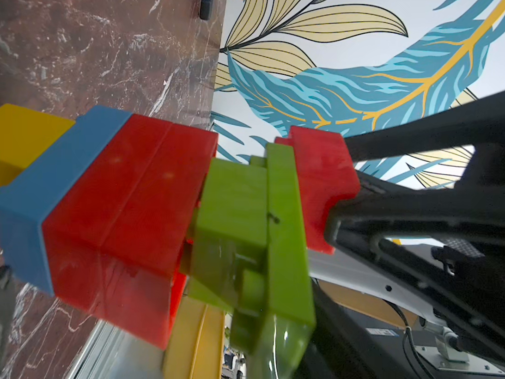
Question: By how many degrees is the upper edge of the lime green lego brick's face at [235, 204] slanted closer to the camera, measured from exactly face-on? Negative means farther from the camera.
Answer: -47

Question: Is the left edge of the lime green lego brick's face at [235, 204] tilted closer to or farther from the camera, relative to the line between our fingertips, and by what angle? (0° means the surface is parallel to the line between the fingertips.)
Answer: 0°.

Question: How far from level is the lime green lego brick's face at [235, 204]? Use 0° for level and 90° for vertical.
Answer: 89°.

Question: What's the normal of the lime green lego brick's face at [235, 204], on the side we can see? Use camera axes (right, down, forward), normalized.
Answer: x=0.18, y=-0.76, z=-0.63

